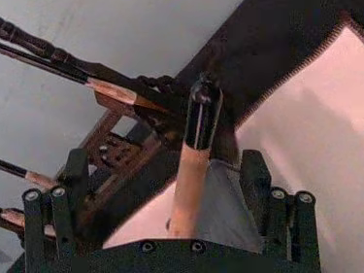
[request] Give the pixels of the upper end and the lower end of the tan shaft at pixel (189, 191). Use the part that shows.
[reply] (196, 146) and (180, 239)
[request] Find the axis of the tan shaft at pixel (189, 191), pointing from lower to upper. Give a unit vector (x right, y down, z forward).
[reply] (0.14, -0.84, -0.53)
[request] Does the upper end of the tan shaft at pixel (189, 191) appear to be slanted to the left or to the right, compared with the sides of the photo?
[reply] Right.
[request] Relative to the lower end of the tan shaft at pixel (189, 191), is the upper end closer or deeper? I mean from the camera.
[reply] Closer.
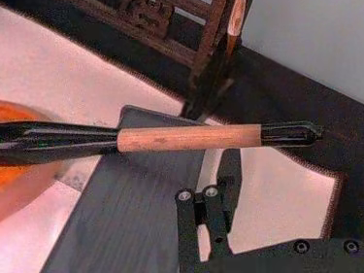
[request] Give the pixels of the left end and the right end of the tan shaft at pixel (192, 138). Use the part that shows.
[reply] (117, 141) and (260, 135)
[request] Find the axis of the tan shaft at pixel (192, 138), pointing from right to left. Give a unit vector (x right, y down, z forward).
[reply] (-0.94, 0.01, 0.34)
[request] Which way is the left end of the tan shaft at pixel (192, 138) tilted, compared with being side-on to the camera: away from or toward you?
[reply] Away.
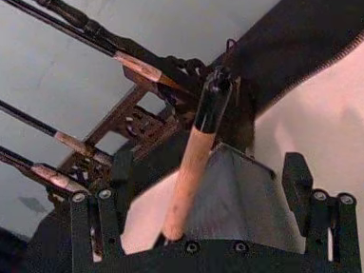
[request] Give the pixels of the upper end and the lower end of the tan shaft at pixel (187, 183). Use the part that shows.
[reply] (205, 130) and (168, 240)
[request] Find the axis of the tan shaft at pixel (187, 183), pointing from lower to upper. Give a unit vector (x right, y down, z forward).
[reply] (0.24, -0.78, -0.57)
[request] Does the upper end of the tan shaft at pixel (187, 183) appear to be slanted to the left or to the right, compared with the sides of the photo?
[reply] Right.
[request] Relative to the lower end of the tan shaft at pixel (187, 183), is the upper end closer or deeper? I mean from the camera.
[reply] Closer.
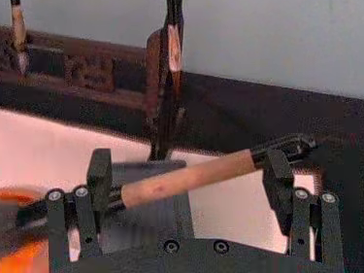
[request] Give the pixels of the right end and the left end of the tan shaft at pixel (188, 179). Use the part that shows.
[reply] (253, 160) and (121, 198)
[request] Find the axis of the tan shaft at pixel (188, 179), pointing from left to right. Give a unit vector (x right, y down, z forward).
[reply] (0.94, -0.28, -0.21)
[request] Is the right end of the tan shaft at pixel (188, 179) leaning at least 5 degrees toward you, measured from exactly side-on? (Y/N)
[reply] Y
